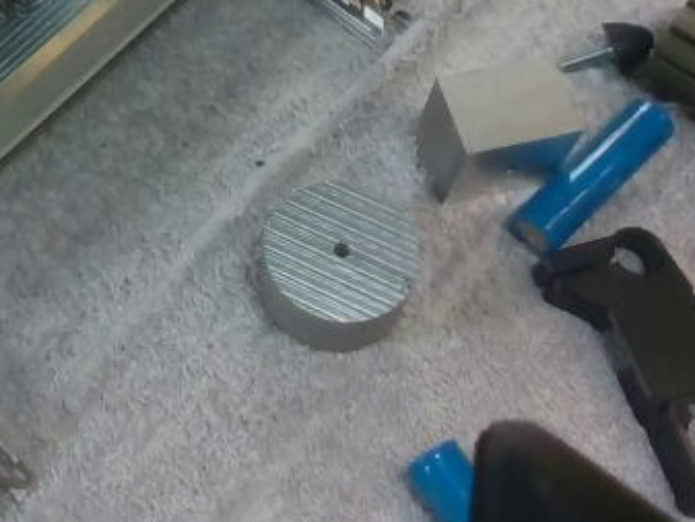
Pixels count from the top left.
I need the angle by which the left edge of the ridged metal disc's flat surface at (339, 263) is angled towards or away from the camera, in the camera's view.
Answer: Towards the camera by 6 degrees.
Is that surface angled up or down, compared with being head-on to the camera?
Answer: Up.
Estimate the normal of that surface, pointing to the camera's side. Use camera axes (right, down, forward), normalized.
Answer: (0.11, -0.37, -0.92)
